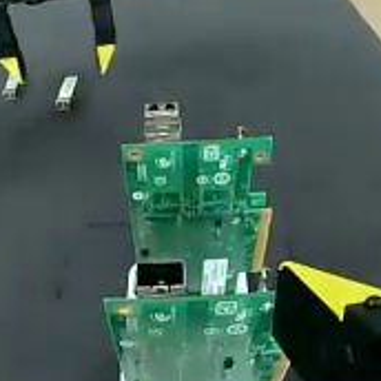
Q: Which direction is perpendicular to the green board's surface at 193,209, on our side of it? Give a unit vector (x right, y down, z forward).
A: (0.06, 0.73, -0.68)
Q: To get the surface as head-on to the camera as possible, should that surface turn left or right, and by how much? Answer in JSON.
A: {"turn": "left", "degrees": 6}
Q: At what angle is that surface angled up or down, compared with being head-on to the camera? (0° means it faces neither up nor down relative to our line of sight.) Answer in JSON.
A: {"direction": "down", "degrees": 49}
